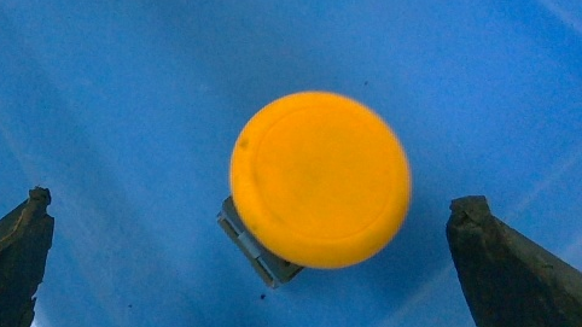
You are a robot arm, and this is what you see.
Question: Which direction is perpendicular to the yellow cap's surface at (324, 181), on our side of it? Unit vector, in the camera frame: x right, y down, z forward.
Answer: (0.14, -0.30, -0.95)

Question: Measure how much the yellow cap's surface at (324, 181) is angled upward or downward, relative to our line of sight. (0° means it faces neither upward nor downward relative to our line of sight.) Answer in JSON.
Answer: {"direction": "up", "degrees": 16}

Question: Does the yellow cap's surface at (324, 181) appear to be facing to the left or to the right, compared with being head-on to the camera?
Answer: Right

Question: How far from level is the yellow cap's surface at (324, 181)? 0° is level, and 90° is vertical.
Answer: 1°

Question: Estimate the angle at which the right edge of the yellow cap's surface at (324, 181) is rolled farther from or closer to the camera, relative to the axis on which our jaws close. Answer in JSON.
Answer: {"direction": "closer", "degrees": 2}

